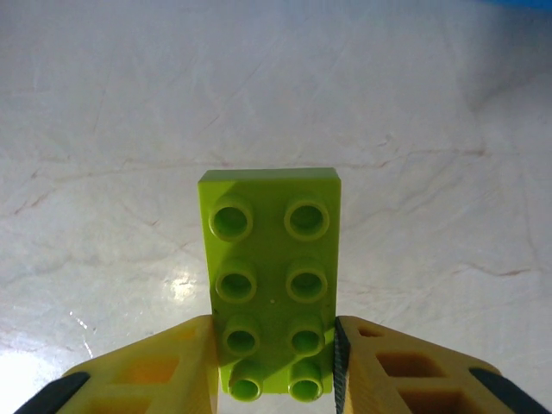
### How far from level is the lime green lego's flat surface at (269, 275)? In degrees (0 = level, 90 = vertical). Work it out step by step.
Normal (right, down, forward): (-0.02, 0.32, -0.95)
Up: (-0.01, 0.28, -0.96)
Result: 2 degrees.

